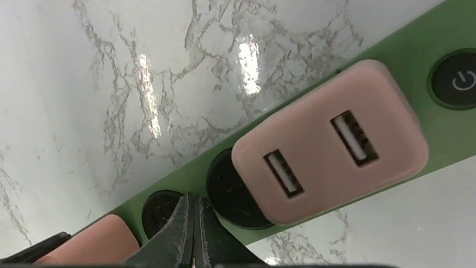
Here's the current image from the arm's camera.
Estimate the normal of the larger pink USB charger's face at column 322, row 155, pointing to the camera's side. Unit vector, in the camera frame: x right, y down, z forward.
x=-0.31, y=0.24, z=-0.92
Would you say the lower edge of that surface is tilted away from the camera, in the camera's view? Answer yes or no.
yes
